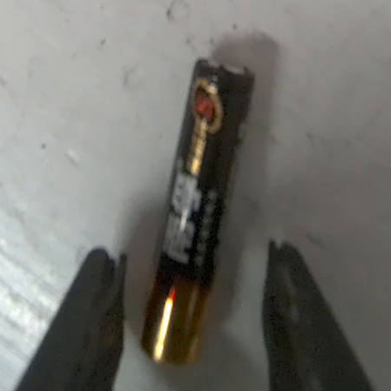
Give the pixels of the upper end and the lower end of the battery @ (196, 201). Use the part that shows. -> (225, 63) and (163, 363)
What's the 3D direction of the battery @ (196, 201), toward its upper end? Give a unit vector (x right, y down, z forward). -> x=0.22, y=-0.90, z=-0.37
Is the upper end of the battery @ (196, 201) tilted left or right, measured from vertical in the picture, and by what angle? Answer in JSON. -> {"direction": "right", "degrees": 12}
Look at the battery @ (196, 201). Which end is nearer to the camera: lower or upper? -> Upper.
